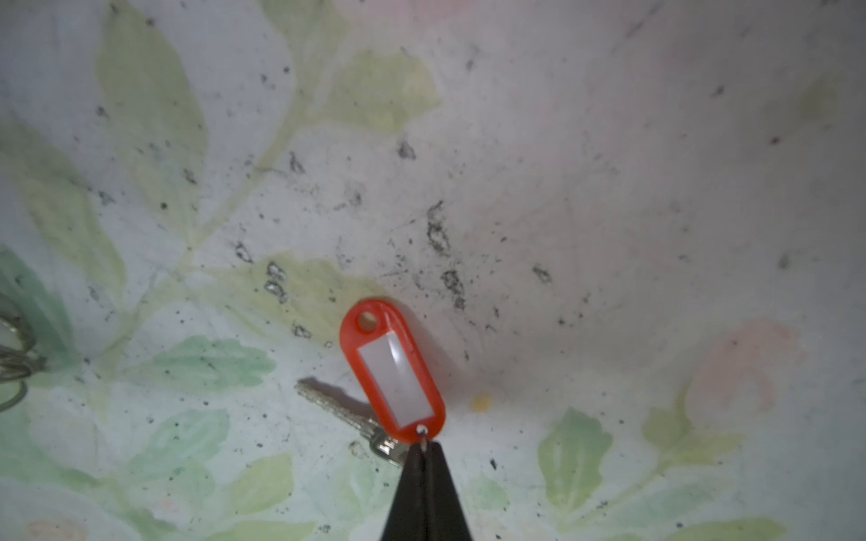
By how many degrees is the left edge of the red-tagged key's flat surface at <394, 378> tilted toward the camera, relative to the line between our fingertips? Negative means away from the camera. -1
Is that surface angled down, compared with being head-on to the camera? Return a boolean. true
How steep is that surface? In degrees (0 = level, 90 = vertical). 7 deg
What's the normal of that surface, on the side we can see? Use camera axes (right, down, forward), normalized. x=0.02, y=0.23, z=-0.97
